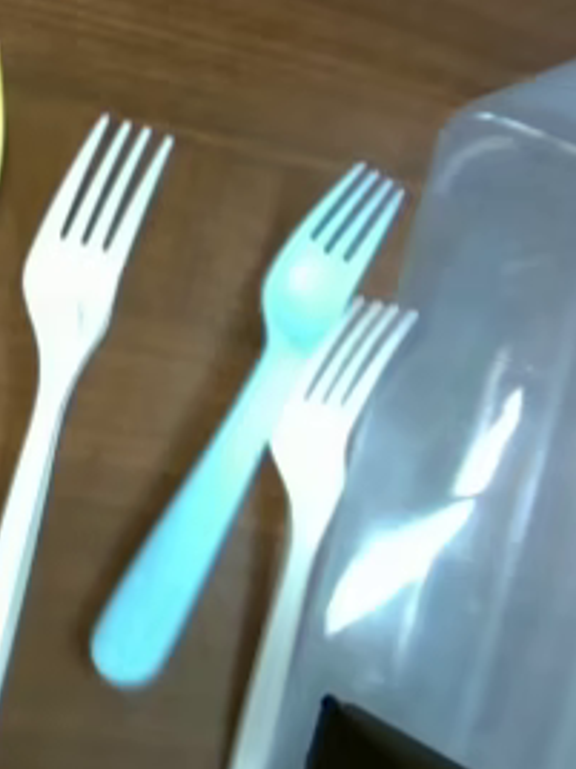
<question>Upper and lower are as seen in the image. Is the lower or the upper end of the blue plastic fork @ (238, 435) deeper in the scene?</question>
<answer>upper</answer>
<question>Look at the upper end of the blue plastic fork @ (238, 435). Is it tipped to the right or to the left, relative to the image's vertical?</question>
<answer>right</answer>
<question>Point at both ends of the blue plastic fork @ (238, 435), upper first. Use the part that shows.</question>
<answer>(372, 168) and (113, 682)</answer>
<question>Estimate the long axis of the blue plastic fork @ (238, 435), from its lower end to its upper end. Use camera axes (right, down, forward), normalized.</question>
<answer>[0.40, -0.87, 0.29]</answer>
